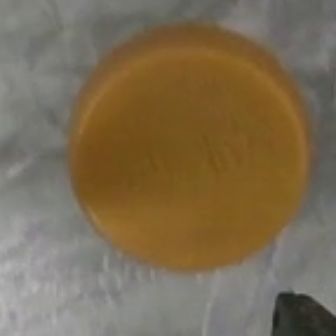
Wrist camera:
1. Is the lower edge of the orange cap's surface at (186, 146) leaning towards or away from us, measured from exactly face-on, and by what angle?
17 degrees away from us
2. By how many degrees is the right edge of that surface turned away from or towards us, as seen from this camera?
0 degrees
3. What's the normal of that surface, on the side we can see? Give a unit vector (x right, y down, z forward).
[-0.02, 0.31, -0.95]
